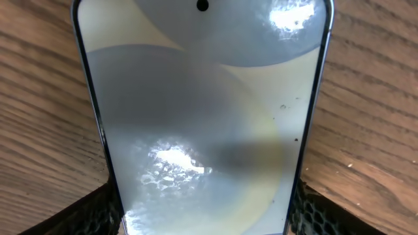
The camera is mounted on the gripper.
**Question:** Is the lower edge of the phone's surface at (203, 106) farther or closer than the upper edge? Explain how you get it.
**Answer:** Normal (right, down, forward): [0.04, 0.40, -0.92]
Result: Farther

